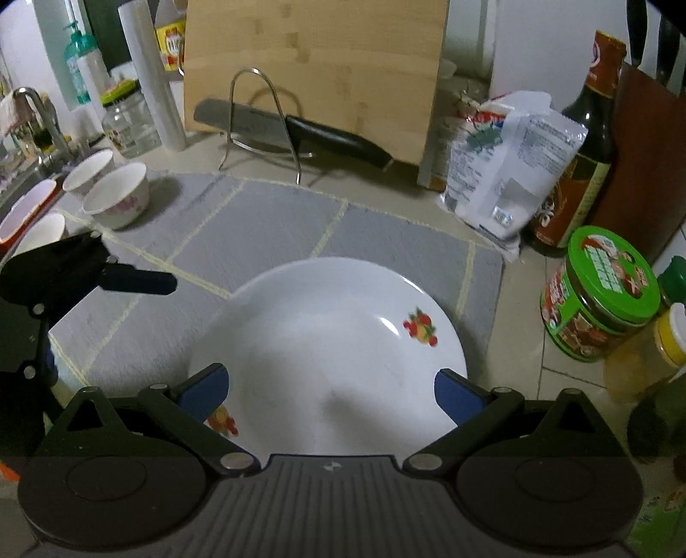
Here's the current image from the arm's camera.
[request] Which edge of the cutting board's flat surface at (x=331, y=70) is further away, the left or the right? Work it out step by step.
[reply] Normal (right, down, forward): [-0.40, 0.50, -0.77]
Result: left
